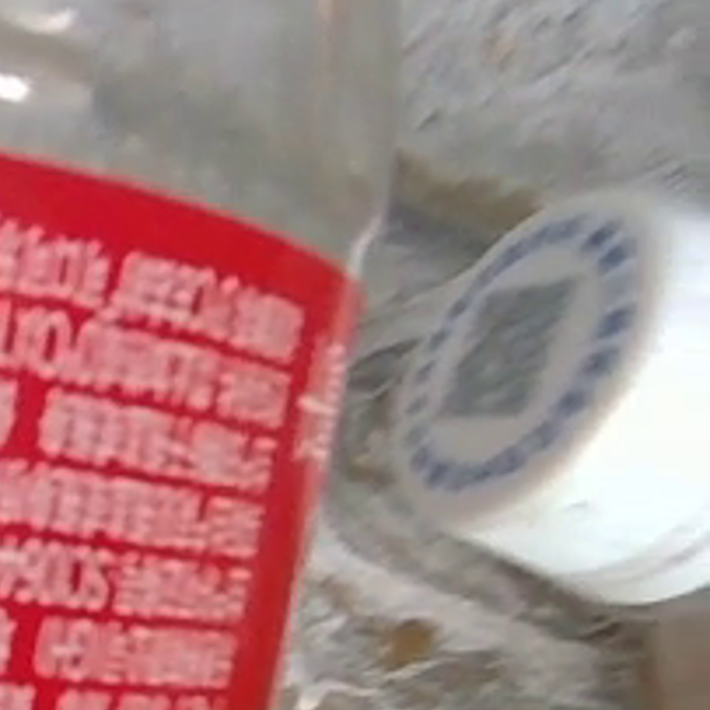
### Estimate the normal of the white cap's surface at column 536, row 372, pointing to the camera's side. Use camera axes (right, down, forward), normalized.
x=-0.82, y=-0.35, z=-0.46

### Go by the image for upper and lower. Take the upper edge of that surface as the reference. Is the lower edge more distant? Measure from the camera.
no

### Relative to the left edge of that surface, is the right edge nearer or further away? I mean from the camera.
nearer

